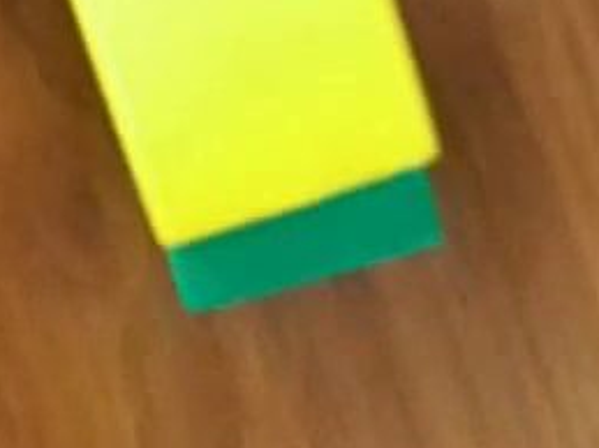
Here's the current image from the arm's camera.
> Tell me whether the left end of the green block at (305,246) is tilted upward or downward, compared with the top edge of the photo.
Downward
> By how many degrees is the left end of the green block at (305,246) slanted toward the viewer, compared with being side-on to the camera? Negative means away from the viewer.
3
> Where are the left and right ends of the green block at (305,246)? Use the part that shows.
(176,287) and (436,205)
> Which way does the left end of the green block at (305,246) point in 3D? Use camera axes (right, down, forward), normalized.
x=-0.95, y=0.30, z=-0.05
